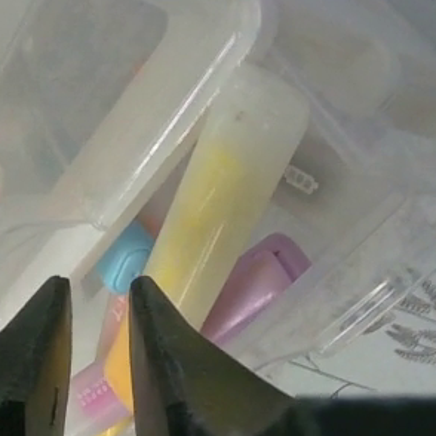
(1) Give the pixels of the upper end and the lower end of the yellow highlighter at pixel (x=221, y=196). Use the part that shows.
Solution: (x=277, y=74) and (x=166, y=313)
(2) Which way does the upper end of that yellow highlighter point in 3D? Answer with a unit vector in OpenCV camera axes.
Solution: [0.37, -0.79, -0.50]
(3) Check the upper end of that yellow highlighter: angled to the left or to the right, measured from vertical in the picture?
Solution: right
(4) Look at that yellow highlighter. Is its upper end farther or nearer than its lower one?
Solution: nearer
